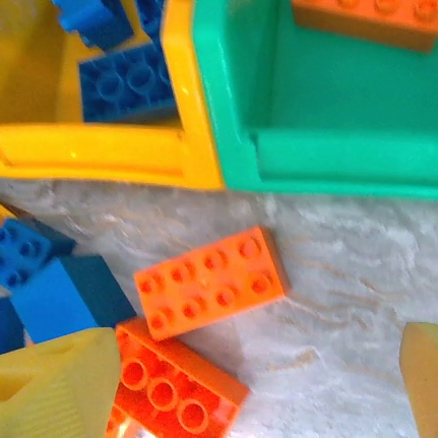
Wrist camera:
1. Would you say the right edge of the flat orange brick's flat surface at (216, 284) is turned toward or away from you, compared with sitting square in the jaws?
Toward.
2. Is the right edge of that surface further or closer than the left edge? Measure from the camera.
Closer.
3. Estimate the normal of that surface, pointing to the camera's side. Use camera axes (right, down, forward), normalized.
(-0.32, -0.08, -0.94)
